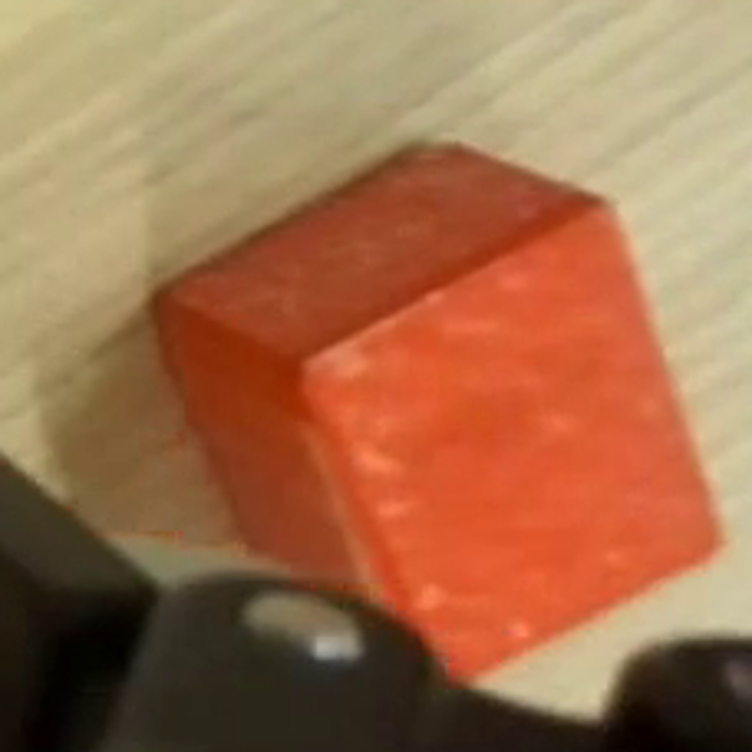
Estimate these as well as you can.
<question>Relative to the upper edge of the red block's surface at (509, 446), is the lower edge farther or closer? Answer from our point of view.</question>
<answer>farther</answer>
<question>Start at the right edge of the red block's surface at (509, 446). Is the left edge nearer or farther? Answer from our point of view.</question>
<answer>nearer</answer>
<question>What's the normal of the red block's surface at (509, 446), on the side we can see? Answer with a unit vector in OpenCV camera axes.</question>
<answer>[0.60, 0.31, -0.74]</answer>
